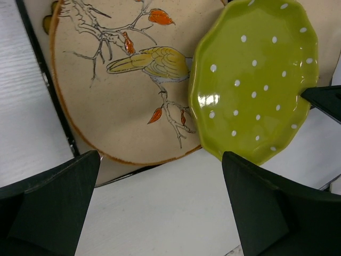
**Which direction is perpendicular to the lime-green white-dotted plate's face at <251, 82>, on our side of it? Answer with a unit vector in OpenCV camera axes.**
x=0.40, y=0.26, z=-0.88

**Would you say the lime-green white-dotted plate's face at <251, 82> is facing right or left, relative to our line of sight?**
right

